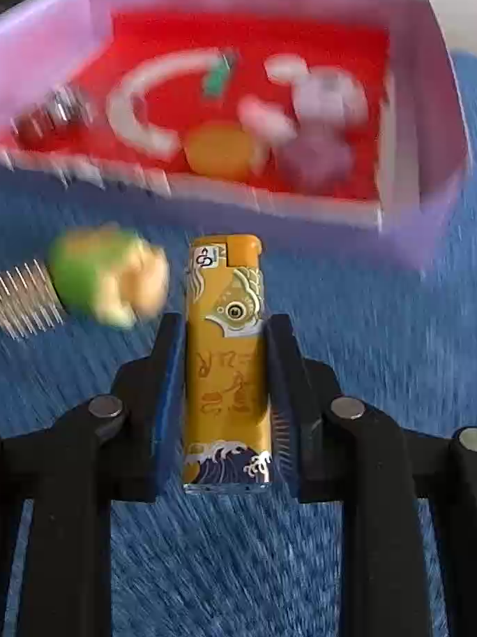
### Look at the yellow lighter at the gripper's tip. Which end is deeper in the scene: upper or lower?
upper

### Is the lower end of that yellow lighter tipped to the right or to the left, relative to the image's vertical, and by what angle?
right by 2°

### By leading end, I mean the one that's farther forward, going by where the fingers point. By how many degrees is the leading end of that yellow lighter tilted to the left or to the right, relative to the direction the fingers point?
left by 3°

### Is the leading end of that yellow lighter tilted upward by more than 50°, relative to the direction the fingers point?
no

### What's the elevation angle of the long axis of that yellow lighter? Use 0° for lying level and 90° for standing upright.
5°

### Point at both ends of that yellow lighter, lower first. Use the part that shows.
(231, 492) and (221, 235)

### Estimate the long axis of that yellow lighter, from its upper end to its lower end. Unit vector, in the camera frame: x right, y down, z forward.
[0.05, 0.91, -0.42]

